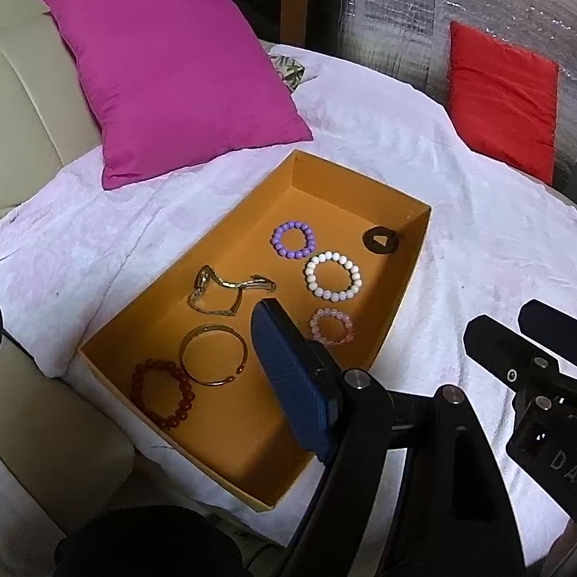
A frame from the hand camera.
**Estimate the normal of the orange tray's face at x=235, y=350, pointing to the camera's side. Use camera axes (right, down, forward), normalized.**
x=0.17, y=-0.58, z=-0.80

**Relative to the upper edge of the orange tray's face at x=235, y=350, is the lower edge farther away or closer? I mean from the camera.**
closer

